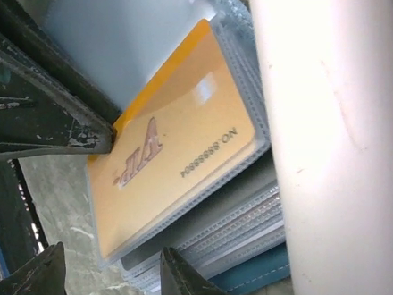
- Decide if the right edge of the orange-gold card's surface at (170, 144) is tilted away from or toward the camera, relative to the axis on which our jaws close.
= Toward.
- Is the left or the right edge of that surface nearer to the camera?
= Right.
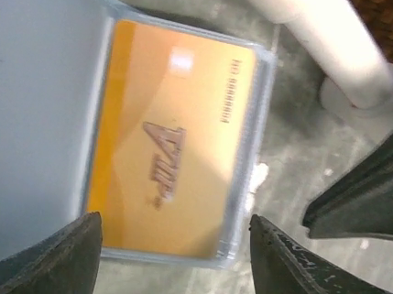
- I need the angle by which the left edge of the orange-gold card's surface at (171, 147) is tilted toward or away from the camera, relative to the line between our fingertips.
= Toward by 7°.
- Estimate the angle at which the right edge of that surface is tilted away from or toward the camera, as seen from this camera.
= Away by 4°.
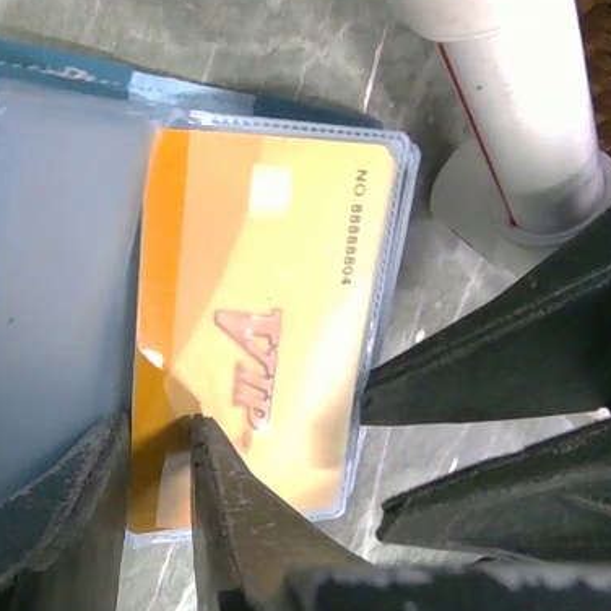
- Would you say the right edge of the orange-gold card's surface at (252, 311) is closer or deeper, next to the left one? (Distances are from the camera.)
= Deeper.
